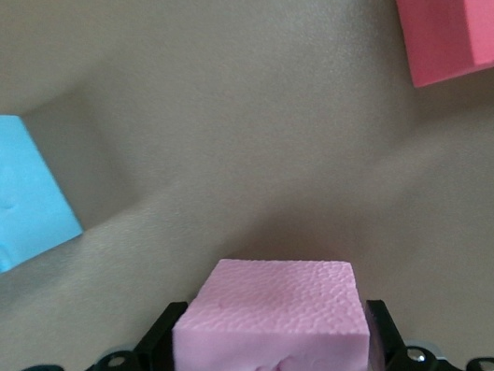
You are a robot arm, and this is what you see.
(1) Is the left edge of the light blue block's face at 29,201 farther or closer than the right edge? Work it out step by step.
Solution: Normal (right, down, forward): x=0.88, y=-0.40, z=-0.26
Result: closer
